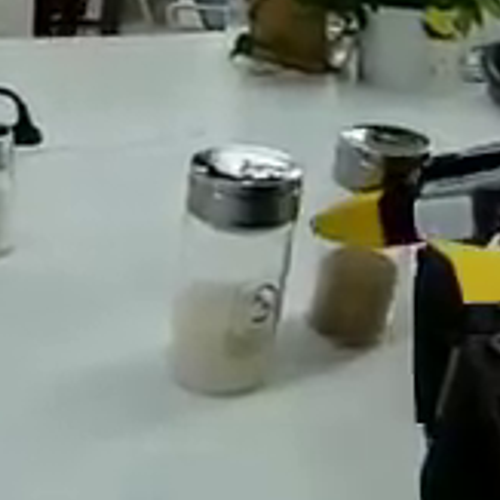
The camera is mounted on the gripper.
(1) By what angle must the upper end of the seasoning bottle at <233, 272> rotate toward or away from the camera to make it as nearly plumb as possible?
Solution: Turn it 2 degrees toward the camera
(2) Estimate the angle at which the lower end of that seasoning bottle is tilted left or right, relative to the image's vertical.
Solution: 9 degrees left
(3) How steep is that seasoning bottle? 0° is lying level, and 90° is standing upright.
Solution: 88 degrees
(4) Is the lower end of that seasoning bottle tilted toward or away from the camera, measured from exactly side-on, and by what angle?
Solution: 29 degrees away from the camera
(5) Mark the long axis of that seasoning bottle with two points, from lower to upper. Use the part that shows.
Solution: <212, 395> and <250, 147>
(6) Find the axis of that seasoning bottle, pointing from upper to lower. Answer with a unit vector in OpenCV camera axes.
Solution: (-0.11, 0.89, 0.44)
